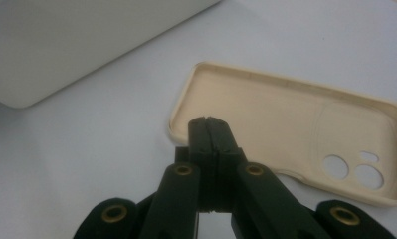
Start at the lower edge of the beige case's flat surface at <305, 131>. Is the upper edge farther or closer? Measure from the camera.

farther

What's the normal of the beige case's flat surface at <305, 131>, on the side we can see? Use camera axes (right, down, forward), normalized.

x=-0.05, y=-0.44, z=-0.89

